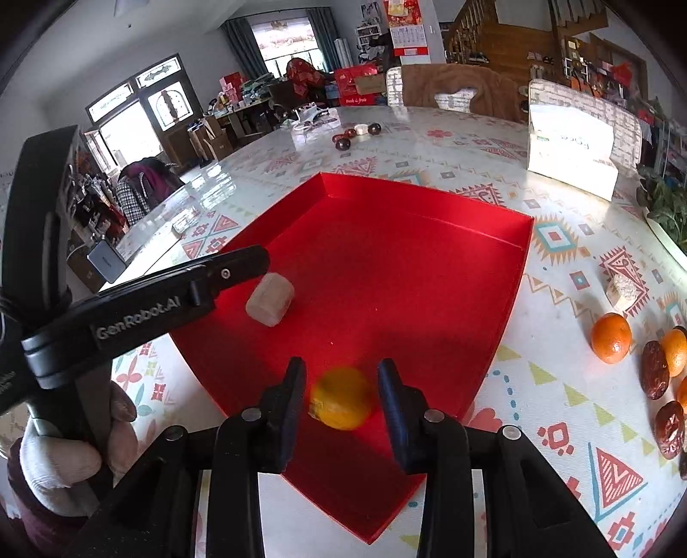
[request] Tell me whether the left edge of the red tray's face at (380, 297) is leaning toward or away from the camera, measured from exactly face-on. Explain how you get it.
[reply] Normal (right, down, forward): [-0.22, -0.66, -0.72]
Result: Away from the camera.
